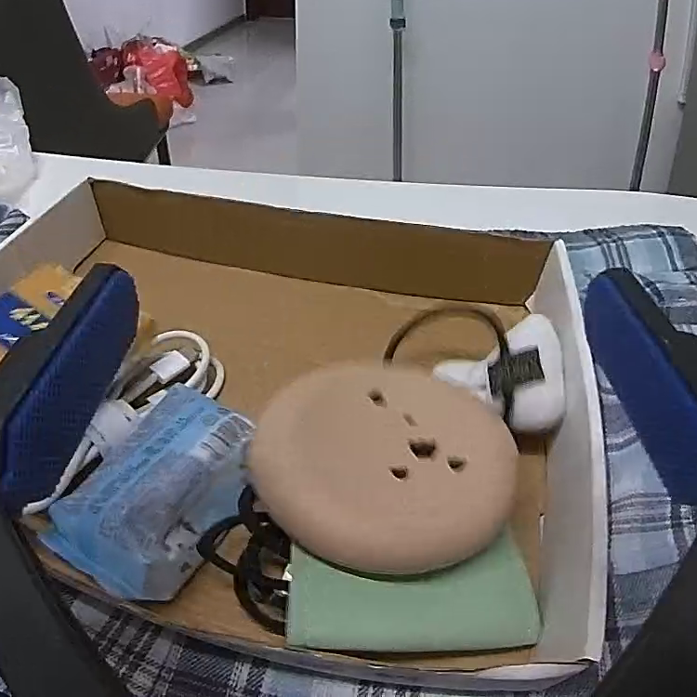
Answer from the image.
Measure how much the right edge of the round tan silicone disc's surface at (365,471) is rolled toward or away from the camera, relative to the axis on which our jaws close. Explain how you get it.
Normal (right, down, forward): [0.11, -0.72, -0.69]
Line between the fingertips: [1.00, 0.00, -0.01]
Result: away by 6 degrees
